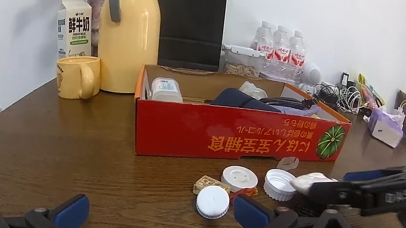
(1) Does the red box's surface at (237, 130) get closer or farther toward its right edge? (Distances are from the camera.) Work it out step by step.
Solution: Normal (right, down, forward): x=0.20, y=0.43, z=-0.88
Result: farther
